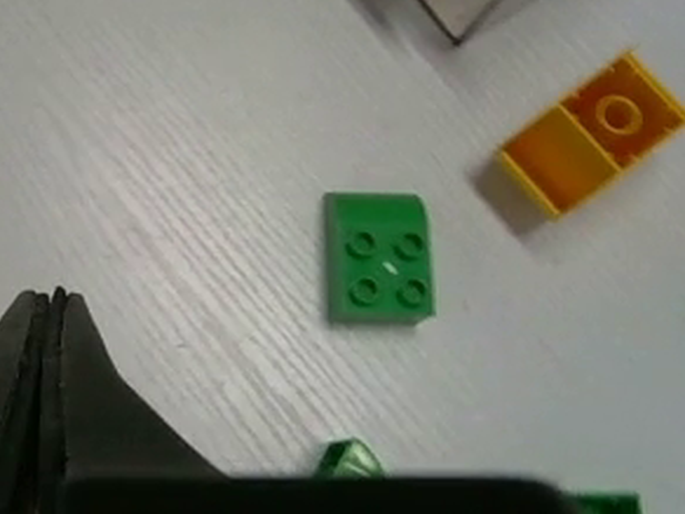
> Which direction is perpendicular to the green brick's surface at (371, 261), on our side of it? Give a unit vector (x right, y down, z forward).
x=0.22, y=-0.23, z=-0.95
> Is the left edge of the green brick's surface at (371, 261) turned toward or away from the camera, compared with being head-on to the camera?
Toward
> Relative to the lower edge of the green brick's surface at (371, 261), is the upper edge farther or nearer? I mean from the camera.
Farther
